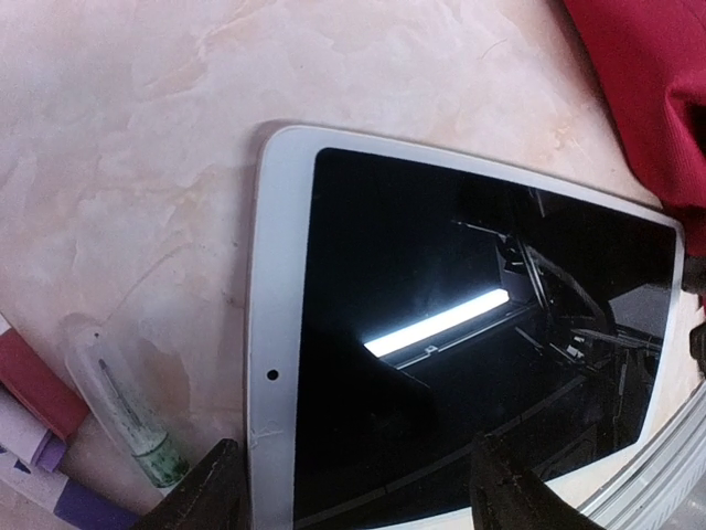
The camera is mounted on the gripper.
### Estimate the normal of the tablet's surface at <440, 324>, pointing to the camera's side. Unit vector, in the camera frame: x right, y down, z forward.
[0.32, 0.09, -0.94]

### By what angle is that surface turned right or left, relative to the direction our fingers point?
20 deg right

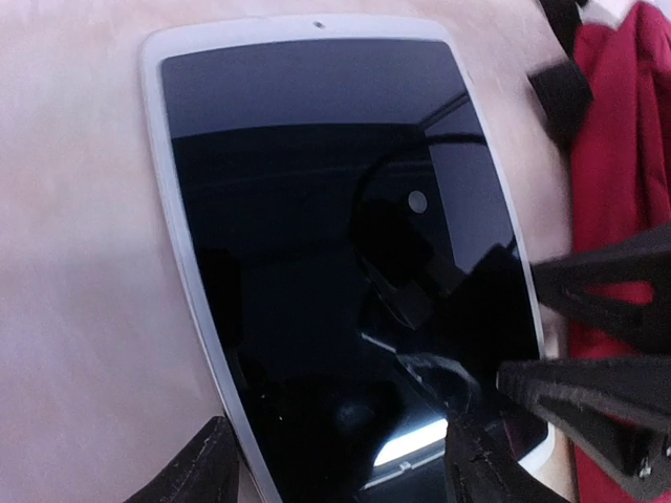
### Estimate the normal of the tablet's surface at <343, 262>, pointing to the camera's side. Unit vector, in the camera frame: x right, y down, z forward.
[0.33, -0.10, -0.94]

